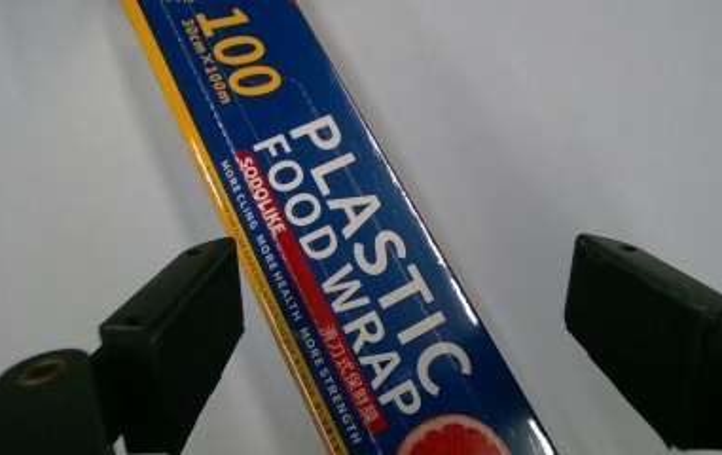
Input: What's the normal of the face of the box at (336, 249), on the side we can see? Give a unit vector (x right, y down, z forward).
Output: x=0.02, y=-0.26, z=-0.97
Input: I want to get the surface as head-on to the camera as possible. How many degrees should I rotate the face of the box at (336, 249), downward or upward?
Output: turn it downward by 12 degrees
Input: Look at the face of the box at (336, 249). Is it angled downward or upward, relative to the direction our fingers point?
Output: upward
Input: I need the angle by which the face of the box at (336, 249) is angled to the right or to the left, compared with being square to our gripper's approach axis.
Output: to the right by 2 degrees
